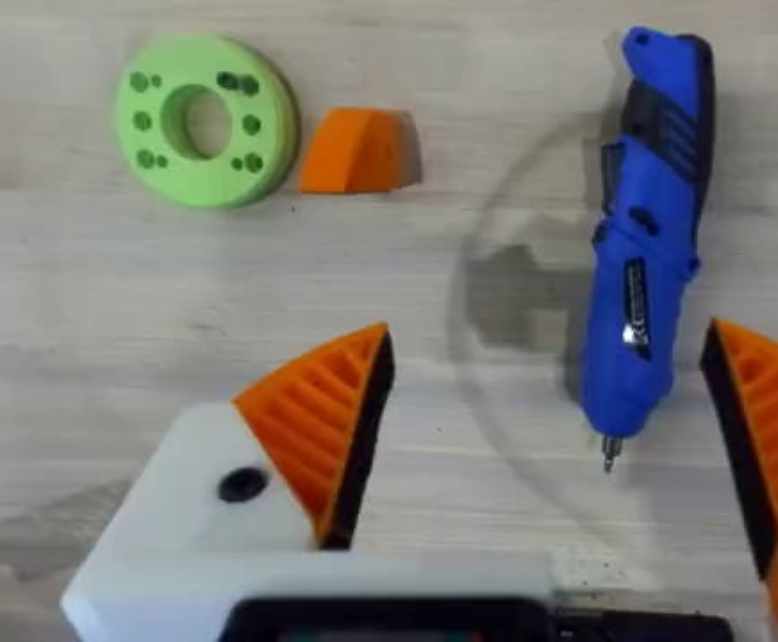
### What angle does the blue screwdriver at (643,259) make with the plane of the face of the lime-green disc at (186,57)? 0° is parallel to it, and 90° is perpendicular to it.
3 degrees

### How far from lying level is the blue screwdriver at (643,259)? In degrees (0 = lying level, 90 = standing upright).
3 degrees

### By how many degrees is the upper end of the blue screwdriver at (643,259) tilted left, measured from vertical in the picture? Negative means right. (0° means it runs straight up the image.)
-9

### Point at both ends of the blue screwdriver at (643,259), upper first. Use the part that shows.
(681,31) and (607,471)

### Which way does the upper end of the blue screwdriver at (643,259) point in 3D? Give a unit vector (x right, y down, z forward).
x=0.10, y=-0.98, z=-0.20

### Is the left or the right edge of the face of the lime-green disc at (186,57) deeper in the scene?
left

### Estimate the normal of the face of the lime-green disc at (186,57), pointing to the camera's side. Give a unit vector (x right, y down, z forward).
x=-0.27, y=0.21, z=-0.94

